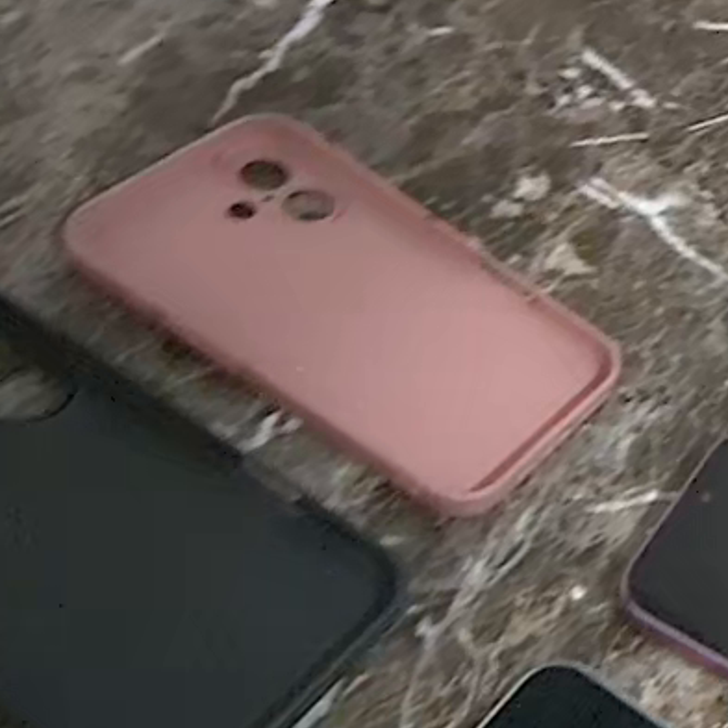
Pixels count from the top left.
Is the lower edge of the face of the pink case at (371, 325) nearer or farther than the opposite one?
nearer
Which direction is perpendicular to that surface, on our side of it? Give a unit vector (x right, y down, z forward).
[0.08, -0.61, -0.79]
